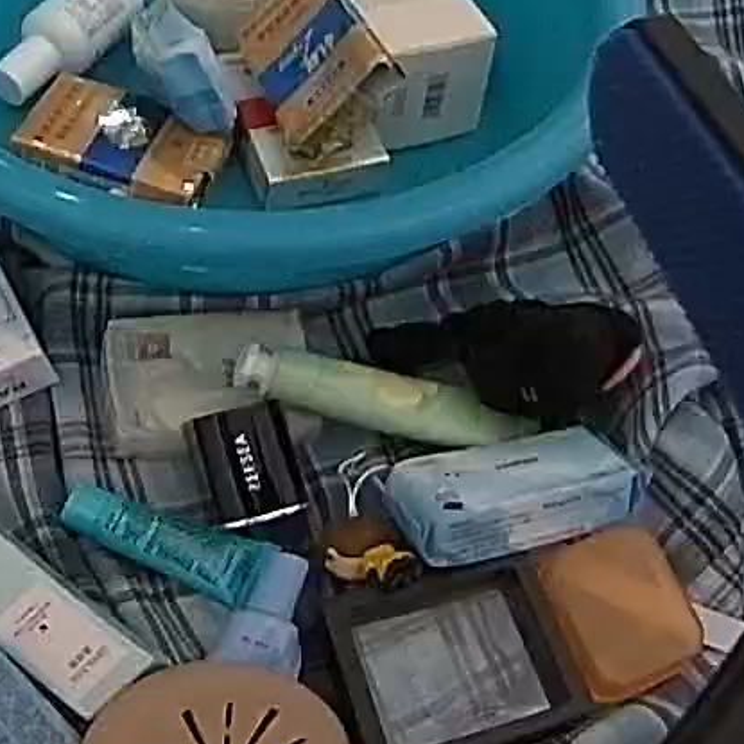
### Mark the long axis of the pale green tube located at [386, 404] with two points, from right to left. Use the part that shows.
[540, 436] and [234, 362]

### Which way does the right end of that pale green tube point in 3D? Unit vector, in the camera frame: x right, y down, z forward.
x=0.93, y=0.28, z=0.22

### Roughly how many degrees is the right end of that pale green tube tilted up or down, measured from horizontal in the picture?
14 deg down

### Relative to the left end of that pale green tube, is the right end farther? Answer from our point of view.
yes

